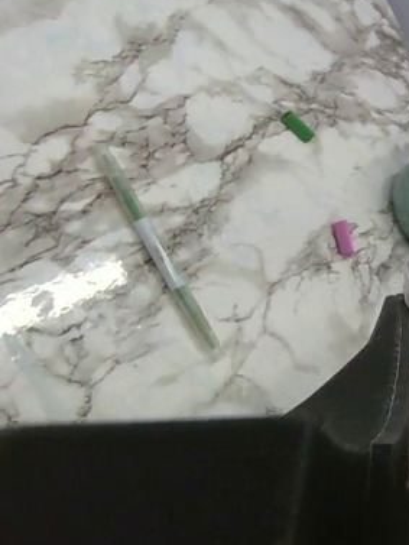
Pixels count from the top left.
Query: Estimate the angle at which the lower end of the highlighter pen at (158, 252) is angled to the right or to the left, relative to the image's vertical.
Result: 30 deg right
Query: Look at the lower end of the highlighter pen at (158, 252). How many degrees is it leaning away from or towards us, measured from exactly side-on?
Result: 7 deg towards
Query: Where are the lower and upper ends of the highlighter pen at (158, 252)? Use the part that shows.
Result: (214, 349) and (98, 146)
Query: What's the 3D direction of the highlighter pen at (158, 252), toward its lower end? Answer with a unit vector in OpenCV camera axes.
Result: (0.47, 0.88, -0.05)
